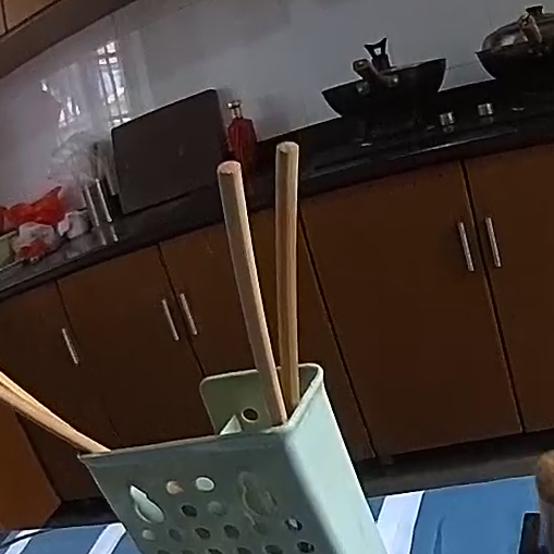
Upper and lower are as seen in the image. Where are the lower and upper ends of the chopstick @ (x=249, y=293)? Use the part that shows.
(x=279, y=423) and (x=228, y=161)
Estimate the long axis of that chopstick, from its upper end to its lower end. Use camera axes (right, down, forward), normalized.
(0.14, 0.80, 0.59)
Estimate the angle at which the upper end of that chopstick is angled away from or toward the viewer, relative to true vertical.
Toward by 25°.
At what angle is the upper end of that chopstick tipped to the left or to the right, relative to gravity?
Right by 6°.
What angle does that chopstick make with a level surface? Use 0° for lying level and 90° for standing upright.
64°.
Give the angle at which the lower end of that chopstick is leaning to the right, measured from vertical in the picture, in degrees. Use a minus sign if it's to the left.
11
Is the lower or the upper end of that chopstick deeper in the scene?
Lower.
